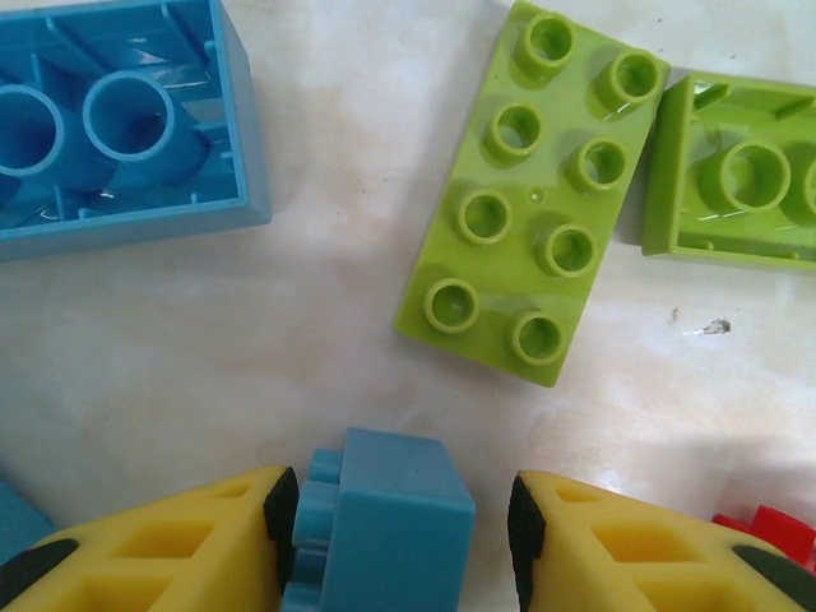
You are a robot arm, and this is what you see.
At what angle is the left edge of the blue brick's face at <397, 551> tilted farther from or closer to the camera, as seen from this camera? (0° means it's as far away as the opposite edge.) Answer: 0°
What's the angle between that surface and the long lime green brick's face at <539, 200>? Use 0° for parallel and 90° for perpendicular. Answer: 1°
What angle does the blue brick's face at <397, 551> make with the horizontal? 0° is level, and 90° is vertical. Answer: 3°
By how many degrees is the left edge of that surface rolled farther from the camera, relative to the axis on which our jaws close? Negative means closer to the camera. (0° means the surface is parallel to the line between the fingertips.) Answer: -1
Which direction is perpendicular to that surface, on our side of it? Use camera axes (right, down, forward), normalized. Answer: (0.03, 0.03, -1.00)
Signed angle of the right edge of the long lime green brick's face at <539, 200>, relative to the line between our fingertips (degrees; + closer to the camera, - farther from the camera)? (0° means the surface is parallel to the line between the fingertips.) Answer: -1
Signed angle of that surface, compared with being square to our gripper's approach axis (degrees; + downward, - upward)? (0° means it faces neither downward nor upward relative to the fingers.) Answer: -25
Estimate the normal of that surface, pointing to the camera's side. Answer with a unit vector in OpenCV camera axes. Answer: (0.04, 0.01, -1.00)
